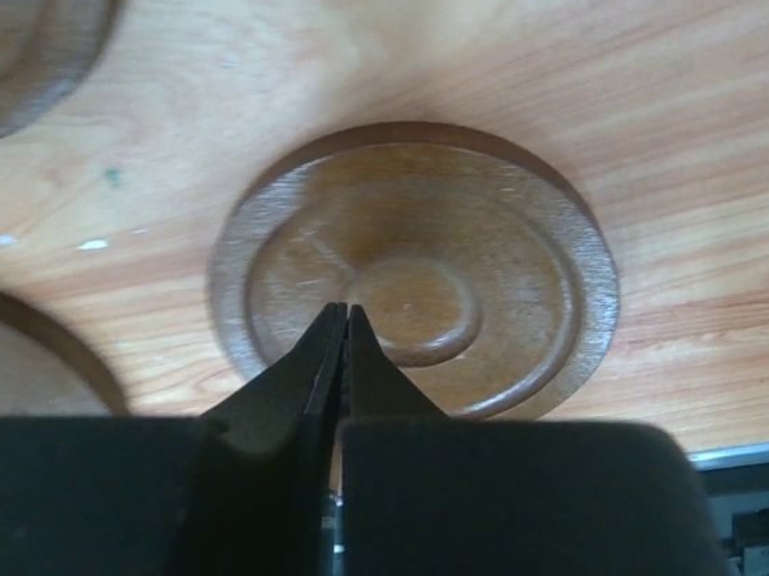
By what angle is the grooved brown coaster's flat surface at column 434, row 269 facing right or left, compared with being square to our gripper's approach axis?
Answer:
left by 5 degrees
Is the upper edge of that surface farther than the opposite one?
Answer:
no
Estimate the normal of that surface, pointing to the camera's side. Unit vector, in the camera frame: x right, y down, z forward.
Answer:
x=-0.06, y=0.62, z=-0.78
